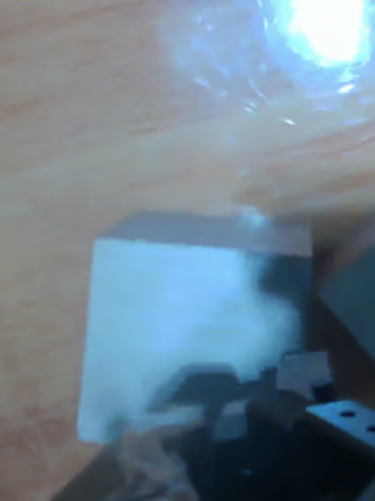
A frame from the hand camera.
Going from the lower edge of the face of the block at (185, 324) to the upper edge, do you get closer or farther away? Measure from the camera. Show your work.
Normal (right, down, forward): (-0.14, 0.12, -0.98)
Result: Closer.
